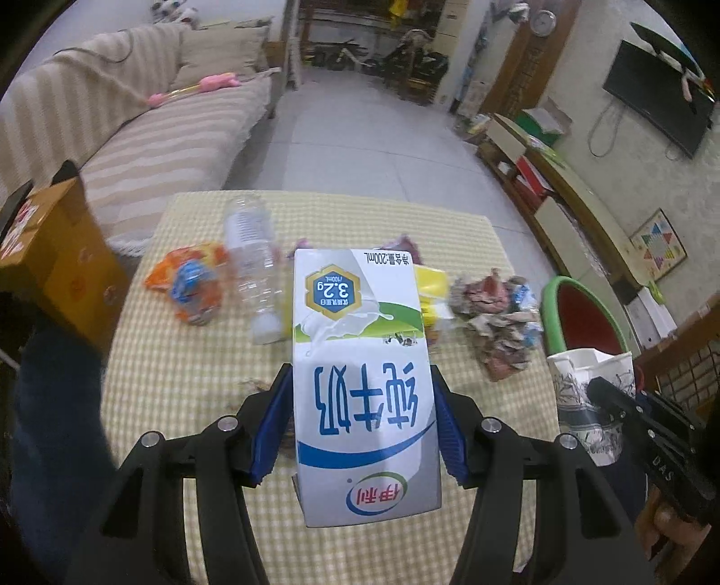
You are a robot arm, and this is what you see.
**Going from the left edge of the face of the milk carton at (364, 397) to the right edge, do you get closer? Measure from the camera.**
No

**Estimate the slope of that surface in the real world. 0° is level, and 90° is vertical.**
11°

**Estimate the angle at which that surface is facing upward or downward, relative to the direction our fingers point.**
Up by 38°

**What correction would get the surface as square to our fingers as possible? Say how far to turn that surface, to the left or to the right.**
Turn it left by 9°

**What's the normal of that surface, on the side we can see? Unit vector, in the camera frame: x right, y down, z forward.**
x=0.14, y=-0.41, z=-0.90

